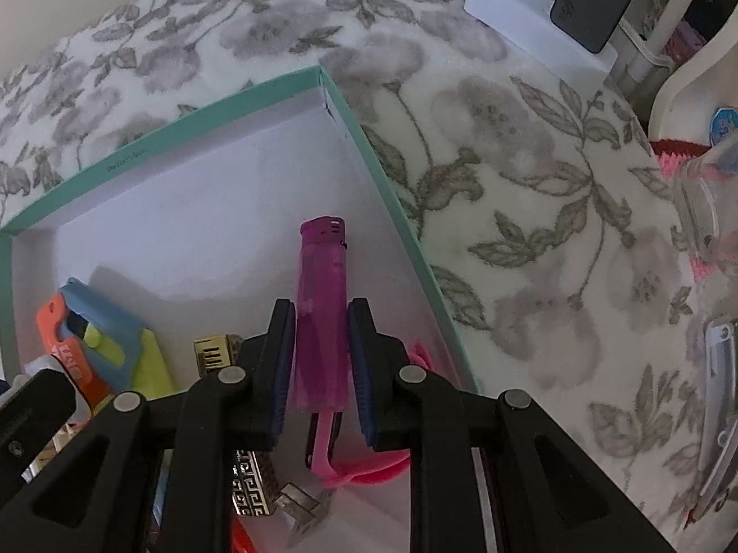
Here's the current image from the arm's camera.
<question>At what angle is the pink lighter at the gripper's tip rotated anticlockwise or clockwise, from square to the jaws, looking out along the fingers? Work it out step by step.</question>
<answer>Ends: upper (x=322, y=216); lower (x=320, y=413)
Axis, lower to upper (right, down, forward): [-0.05, -0.94, 0.34]
Fingers: [-0.14, -0.41, 0.90]
Result: clockwise by 1 degree</answer>
